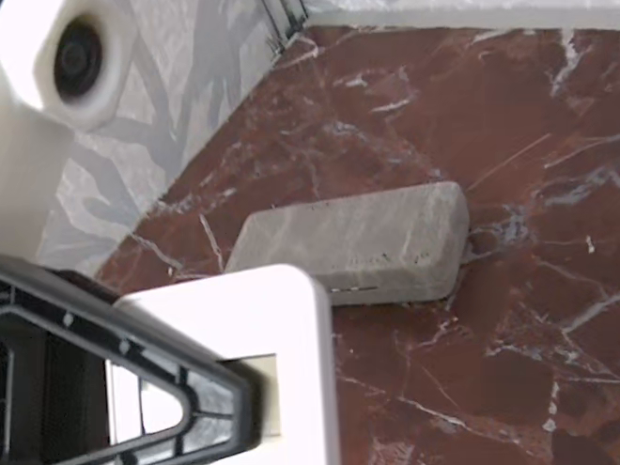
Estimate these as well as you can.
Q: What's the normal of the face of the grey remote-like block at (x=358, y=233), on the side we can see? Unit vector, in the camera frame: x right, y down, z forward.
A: x=-0.40, y=-0.66, z=-0.63
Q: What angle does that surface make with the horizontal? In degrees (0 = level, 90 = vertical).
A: 1 degree
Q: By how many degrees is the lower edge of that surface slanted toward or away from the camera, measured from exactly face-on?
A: 45 degrees toward the camera
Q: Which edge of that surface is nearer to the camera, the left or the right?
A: the right edge
